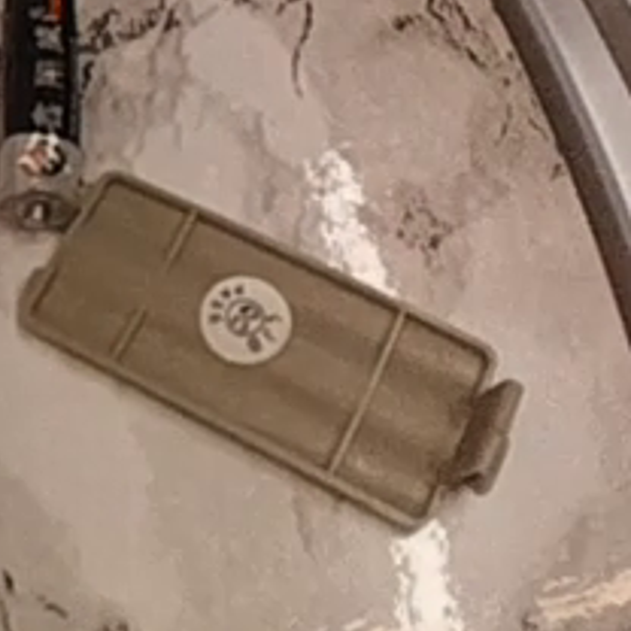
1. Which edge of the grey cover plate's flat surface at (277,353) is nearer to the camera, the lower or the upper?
Lower
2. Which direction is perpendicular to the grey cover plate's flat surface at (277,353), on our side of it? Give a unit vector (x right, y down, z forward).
[0.13, -0.36, -0.92]
